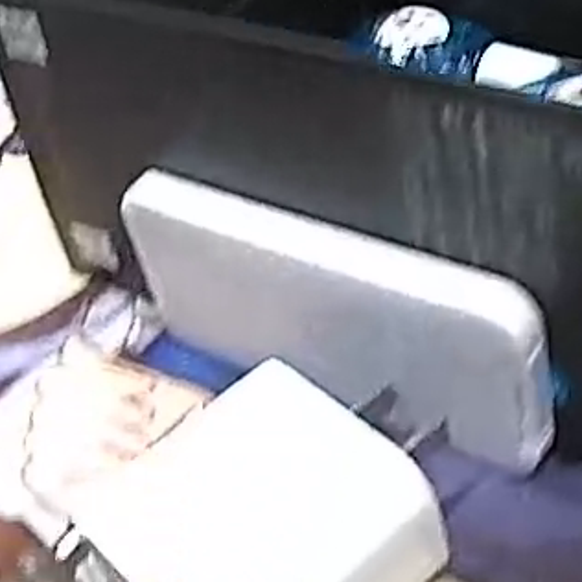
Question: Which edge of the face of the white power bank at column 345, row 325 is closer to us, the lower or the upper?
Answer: upper

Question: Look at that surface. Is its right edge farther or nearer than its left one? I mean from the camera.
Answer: nearer

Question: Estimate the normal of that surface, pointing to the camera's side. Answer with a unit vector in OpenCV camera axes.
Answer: [-0.59, 0.59, -0.54]

